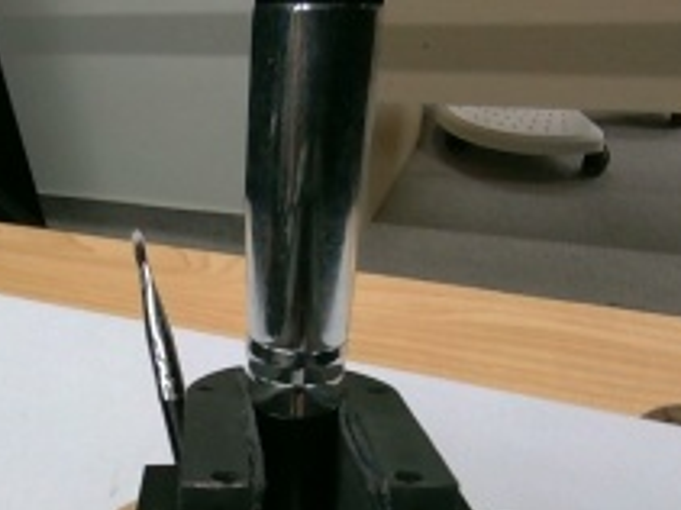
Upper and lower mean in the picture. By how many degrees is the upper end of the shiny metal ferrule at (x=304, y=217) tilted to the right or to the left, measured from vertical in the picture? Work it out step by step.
Ends: upper (x=313, y=4); lower (x=297, y=405)
Result: 2° right

